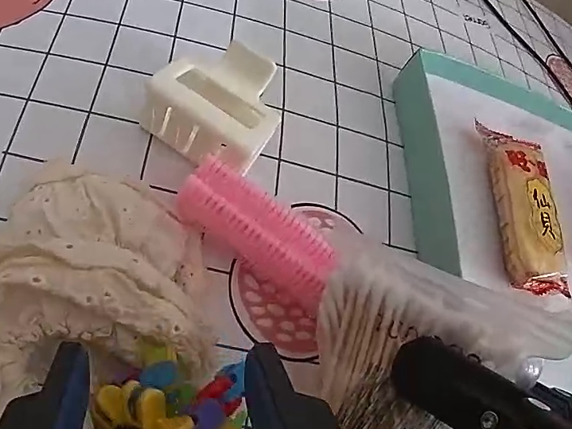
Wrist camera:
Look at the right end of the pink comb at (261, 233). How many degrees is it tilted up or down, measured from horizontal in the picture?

Down by 39 degrees.

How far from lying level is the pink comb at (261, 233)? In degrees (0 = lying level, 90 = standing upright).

5 degrees.

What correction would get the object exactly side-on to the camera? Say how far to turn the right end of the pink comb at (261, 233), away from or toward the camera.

Turn it toward the camera by 7 degrees.

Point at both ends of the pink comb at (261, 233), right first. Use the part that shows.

(332, 290) and (188, 176)

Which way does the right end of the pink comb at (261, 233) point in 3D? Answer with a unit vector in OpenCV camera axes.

[0.77, 0.62, 0.14]

